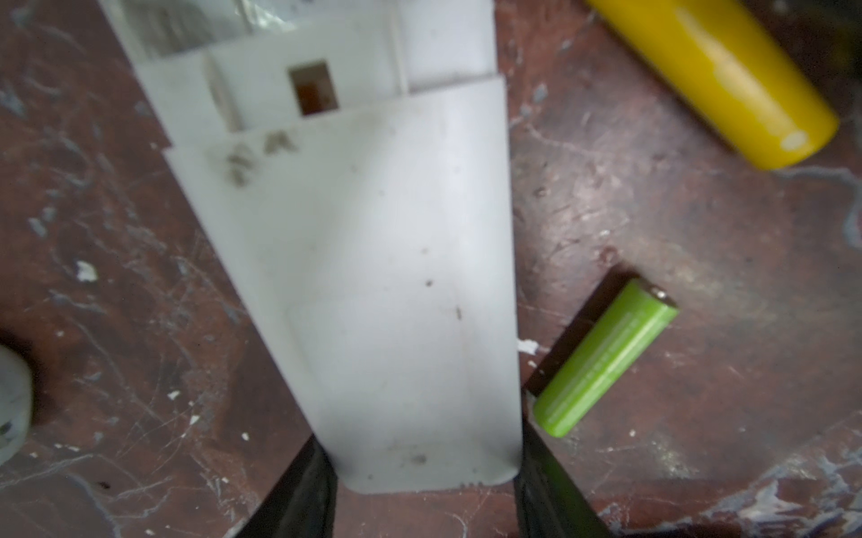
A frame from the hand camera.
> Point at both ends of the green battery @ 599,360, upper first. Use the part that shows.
660,288 and 543,428
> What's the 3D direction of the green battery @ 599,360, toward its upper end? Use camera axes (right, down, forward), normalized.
x=0.35, y=-0.81, z=-0.47
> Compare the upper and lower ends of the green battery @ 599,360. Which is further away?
the lower end
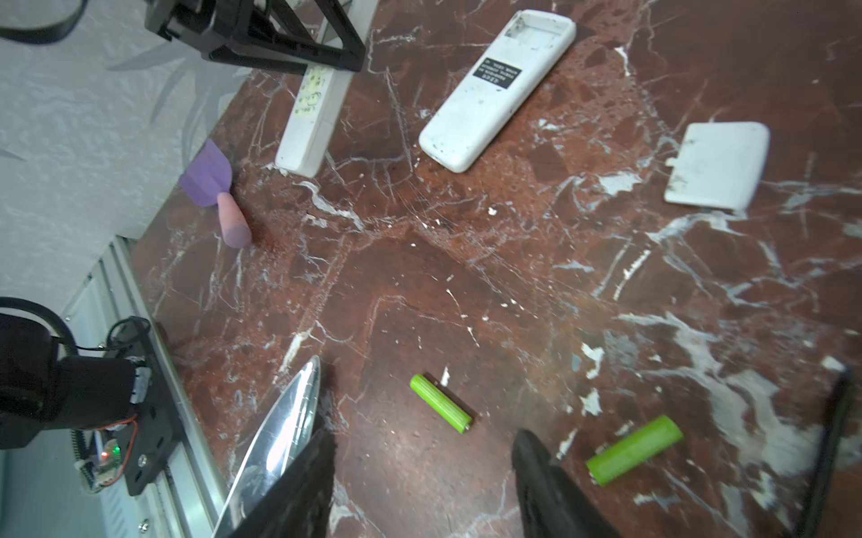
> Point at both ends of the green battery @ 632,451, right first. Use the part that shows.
675,424 and 592,476
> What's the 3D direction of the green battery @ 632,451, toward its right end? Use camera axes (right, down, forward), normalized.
x=0.77, y=-0.62, z=-0.14
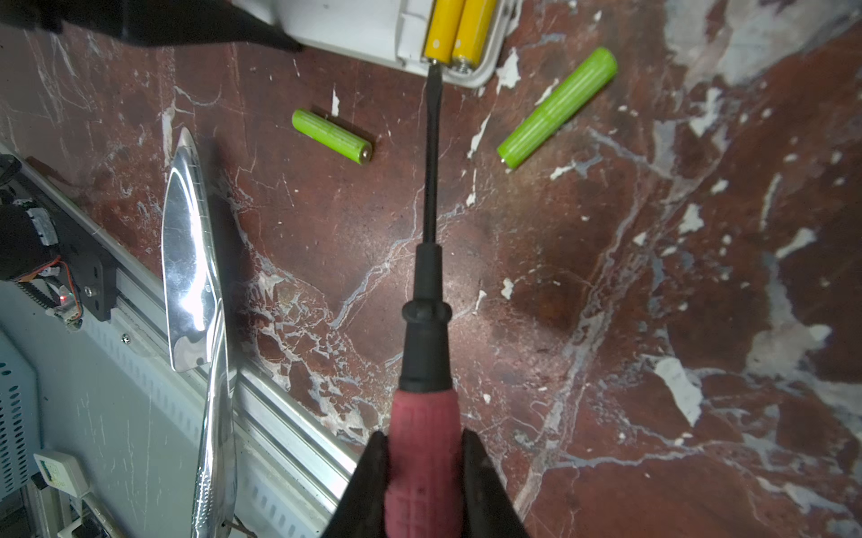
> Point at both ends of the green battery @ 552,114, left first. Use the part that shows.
503,161 and 612,54
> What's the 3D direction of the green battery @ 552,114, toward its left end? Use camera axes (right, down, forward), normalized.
x=-0.69, y=0.59, z=0.41
